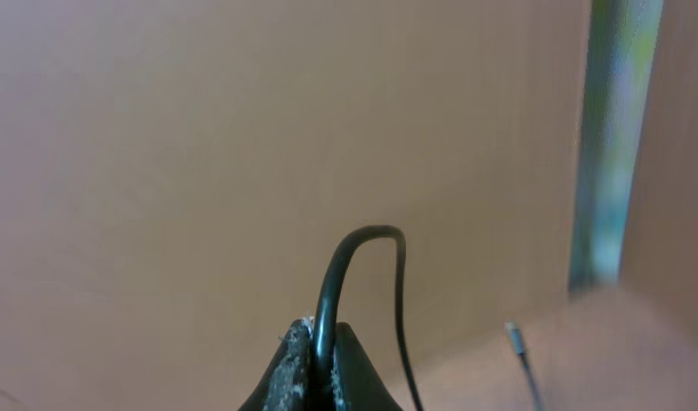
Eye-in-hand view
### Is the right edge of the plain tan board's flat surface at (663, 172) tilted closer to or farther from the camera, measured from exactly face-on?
closer

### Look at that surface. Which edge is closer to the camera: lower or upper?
upper

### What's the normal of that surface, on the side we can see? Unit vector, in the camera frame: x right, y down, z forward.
(-0.91, 0.42, -0.03)

